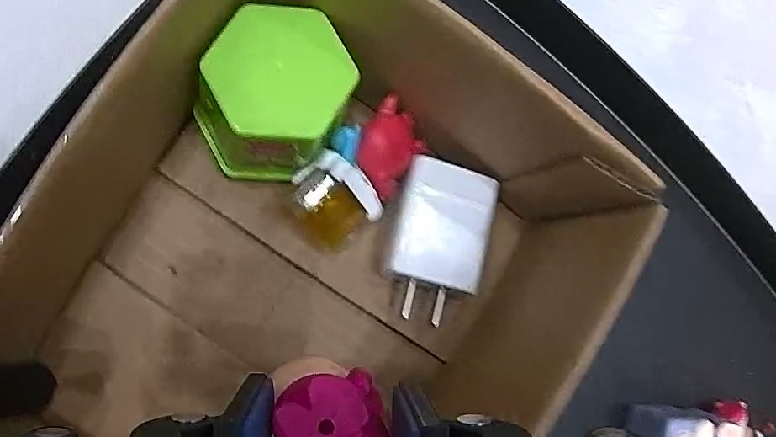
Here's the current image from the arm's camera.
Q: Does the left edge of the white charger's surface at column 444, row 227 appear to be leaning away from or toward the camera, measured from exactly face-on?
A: toward
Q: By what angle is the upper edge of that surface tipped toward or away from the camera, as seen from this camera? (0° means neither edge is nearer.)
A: away by 7°
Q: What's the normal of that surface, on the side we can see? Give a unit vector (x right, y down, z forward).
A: (0.15, -0.13, -0.98)
